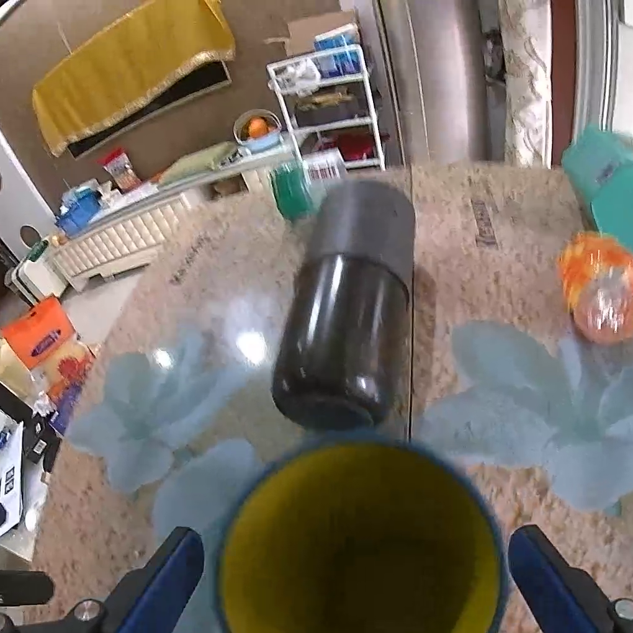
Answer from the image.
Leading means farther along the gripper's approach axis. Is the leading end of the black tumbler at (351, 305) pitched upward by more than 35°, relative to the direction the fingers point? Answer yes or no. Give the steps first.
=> Ends: upper (373, 181); lower (330, 432)
Axis, lower to upper (right, down, forward): x=0.17, y=-0.84, z=0.52
Fingers: x=0.11, y=0.02, z=0.99
Result: yes
